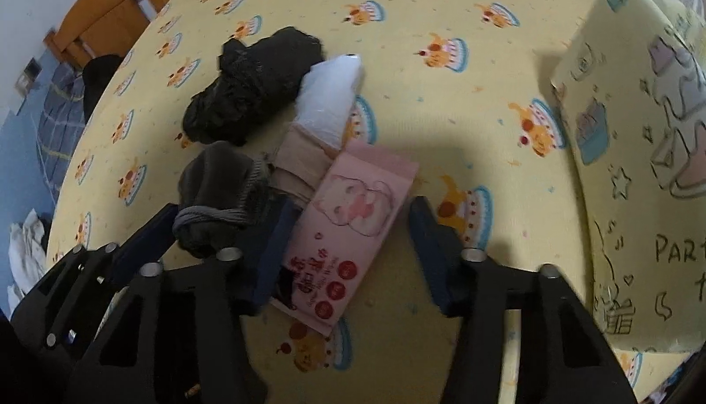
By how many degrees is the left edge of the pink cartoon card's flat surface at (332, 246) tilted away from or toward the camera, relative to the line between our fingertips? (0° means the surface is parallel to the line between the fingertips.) Away from the camera by 8 degrees
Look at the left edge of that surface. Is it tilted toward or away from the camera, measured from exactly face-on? Away from the camera
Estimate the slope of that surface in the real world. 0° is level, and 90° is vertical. 3 degrees
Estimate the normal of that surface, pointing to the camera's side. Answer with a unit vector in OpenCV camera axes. x=-0.12, y=-0.26, z=-0.96
